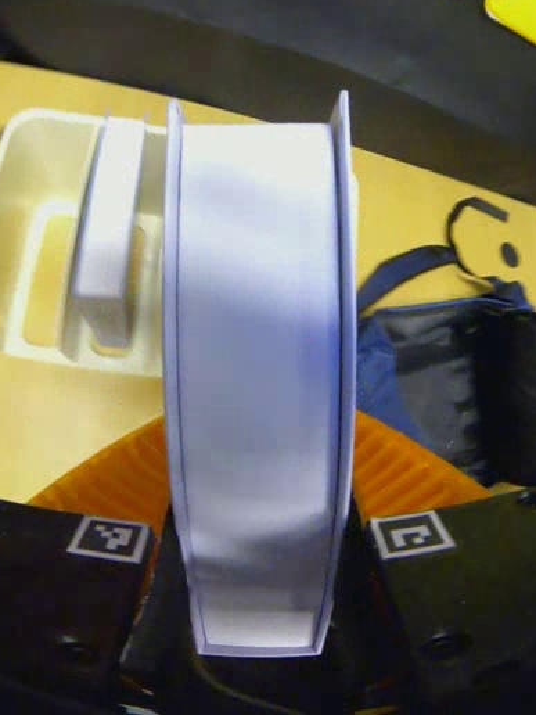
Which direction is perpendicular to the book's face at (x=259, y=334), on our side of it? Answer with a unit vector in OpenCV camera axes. [0.04, 0.15, -0.99]
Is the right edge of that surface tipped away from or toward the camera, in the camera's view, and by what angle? 1° away
